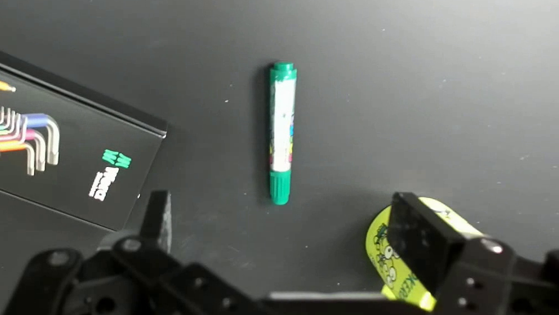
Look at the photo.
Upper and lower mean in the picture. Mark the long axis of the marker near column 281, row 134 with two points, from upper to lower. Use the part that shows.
column 284, row 62 and column 278, row 204
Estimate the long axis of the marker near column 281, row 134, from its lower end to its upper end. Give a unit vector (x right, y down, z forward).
[0.04, -0.92, -0.40]
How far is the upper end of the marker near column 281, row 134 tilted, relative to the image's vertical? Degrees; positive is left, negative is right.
-2
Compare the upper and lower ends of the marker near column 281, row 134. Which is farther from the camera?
lower
